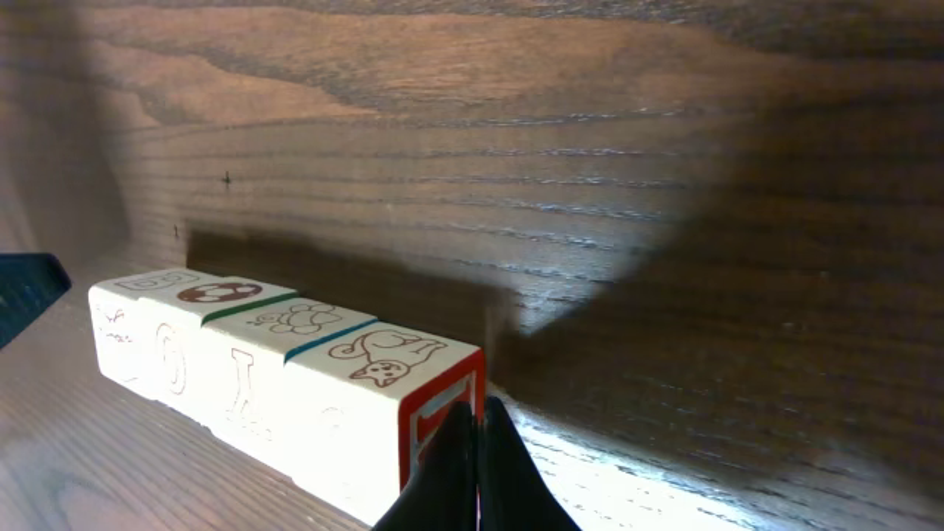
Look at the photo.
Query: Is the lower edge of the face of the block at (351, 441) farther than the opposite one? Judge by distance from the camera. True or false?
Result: True.
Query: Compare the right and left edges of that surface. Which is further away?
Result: The left edge.
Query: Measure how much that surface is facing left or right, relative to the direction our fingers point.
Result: 30° left.
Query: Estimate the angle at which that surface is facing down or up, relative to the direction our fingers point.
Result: 14° up.
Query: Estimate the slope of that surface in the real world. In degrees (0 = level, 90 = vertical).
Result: 2°.
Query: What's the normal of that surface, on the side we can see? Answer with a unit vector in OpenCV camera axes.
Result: [-0.49, 0.16, -0.86]
